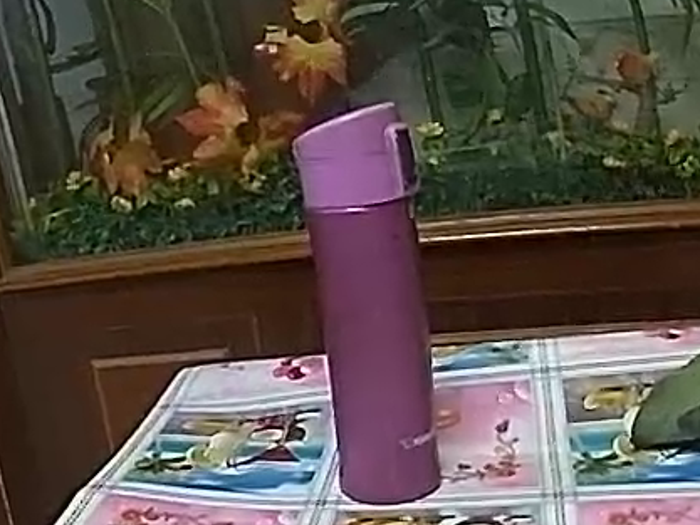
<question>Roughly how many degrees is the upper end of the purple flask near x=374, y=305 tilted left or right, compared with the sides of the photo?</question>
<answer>Left by 6°</answer>
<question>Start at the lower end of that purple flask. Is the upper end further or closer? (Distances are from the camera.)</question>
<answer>Closer</answer>
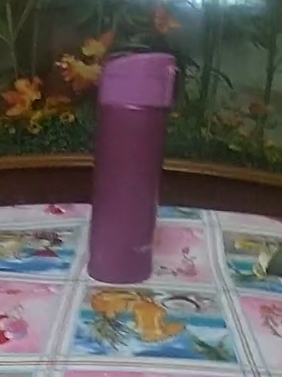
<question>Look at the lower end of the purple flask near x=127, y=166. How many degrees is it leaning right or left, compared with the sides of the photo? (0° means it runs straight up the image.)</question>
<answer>Left by 6°</answer>
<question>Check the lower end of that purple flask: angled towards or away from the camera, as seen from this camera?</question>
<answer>Away from the camera</answer>
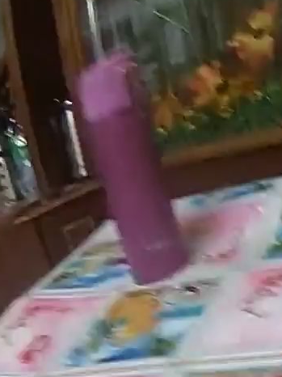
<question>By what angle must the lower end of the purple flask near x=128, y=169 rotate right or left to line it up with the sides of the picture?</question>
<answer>Turn it left by 16°</answer>
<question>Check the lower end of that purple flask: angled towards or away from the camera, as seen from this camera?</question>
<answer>Away from the camera</answer>
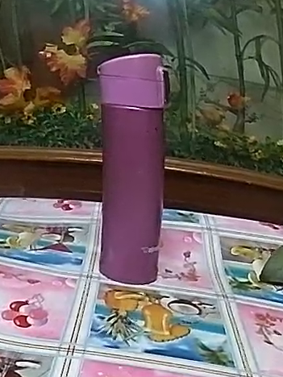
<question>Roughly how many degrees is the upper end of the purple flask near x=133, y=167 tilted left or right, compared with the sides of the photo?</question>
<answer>0°</answer>
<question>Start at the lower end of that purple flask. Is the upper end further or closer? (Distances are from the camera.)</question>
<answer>Closer</answer>
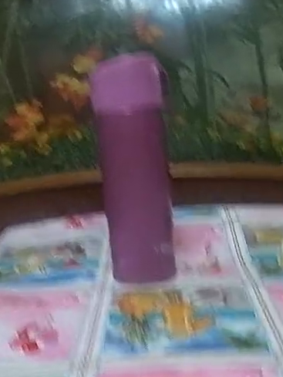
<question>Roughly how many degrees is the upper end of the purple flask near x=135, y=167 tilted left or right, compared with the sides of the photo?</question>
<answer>Left by 6°</answer>
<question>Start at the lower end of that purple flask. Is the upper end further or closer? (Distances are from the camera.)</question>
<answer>Closer</answer>
